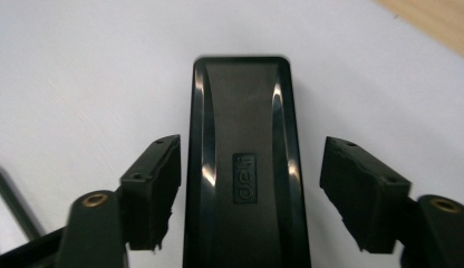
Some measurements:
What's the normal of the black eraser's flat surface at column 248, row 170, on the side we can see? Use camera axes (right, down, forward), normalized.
x=-0.02, y=-0.34, z=-0.94
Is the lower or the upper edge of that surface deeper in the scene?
Upper.
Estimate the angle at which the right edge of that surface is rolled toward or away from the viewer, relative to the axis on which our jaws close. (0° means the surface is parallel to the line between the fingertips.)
Toward by 3 deg.
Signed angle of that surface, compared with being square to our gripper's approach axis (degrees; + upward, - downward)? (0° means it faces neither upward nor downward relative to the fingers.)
37
